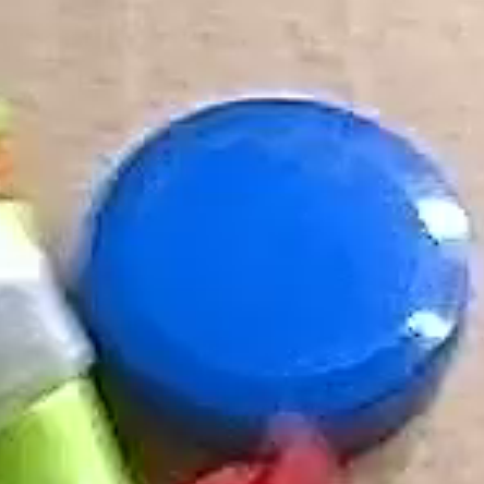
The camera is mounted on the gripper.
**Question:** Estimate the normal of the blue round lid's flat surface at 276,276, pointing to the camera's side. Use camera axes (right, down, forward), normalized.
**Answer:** (0.01, -0.52, -0.85)

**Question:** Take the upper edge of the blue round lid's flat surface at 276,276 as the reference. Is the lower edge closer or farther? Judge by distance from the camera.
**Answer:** Closer

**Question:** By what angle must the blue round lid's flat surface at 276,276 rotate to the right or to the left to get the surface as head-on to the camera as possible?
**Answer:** Turn it 2° to the left

